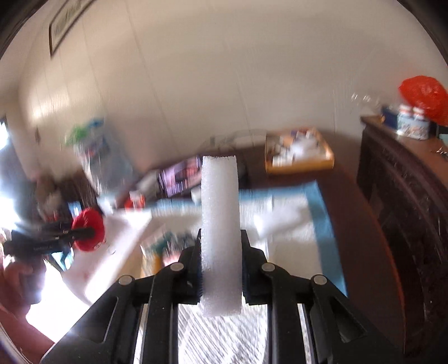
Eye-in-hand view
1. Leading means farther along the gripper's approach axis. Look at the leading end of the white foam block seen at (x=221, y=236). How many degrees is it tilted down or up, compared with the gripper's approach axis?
up by 49 degrees
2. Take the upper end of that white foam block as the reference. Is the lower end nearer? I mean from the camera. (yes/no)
yes
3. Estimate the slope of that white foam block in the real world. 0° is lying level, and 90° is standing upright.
29 degrees
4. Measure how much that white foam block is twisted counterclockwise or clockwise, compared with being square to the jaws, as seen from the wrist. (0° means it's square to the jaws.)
counterclockwise by 3 degrees
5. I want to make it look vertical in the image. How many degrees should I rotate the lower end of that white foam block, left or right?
turn it left by 2 degrees
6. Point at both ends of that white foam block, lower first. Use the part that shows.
(x=223, y=316) and (x=218, y=156)
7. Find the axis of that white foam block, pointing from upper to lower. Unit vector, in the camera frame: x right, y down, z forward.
(0.04, 0.88, -0.47)
